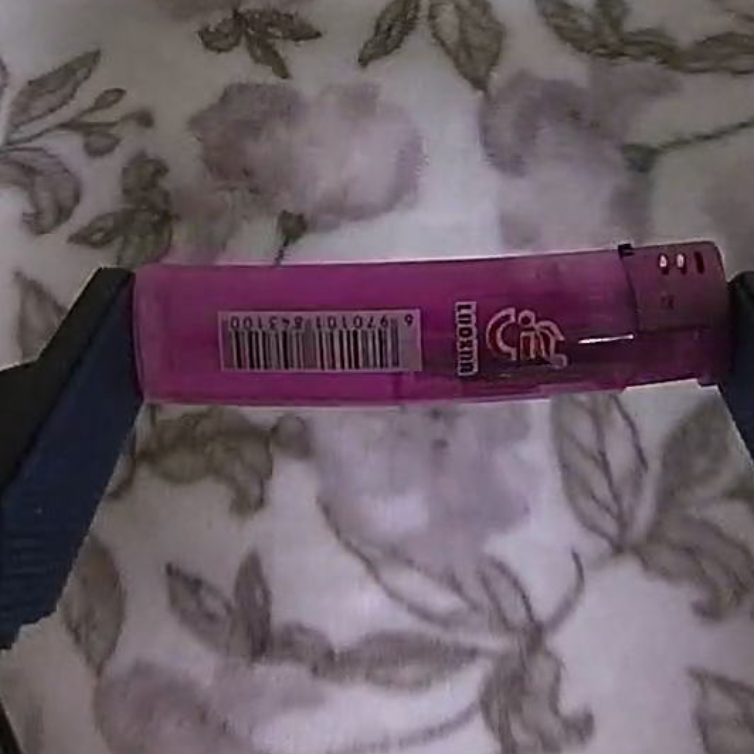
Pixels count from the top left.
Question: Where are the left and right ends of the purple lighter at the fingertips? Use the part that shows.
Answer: column 134, row 339 and column 729, row 307

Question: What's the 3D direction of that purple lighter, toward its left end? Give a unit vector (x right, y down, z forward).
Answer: x=-1.00, y=0.04, z=0.04

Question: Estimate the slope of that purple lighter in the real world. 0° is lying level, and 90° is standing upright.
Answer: 1 deg

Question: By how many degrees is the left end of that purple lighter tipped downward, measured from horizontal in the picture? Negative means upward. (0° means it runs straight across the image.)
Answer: 3

